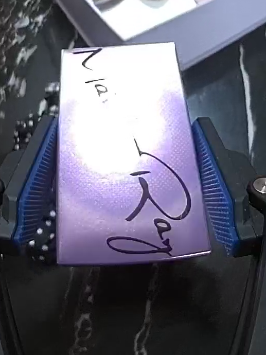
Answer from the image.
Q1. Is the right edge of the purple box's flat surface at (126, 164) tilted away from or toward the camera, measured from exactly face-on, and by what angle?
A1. 0 deg

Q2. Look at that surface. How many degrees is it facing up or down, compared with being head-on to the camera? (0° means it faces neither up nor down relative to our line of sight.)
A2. 17 deg up

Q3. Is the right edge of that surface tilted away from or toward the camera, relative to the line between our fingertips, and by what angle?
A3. 1 deg toward

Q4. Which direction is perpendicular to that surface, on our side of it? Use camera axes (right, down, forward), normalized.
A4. [0.01, -0.26, -0.97]

